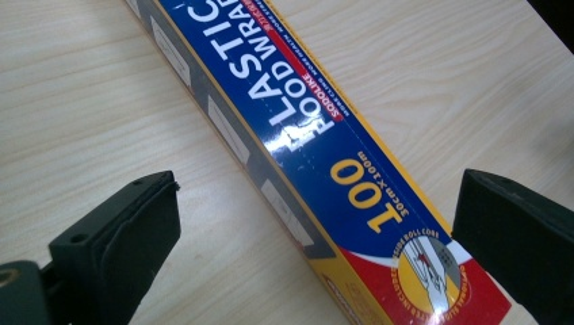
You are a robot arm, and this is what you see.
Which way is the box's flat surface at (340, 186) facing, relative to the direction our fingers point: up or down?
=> up
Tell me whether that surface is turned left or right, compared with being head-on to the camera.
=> right
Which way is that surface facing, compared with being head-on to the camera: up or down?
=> up
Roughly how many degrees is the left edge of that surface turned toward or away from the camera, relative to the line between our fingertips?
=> 13° toward the camera
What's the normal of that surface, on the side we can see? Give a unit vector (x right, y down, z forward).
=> [0.22, -0.30, -0.93]
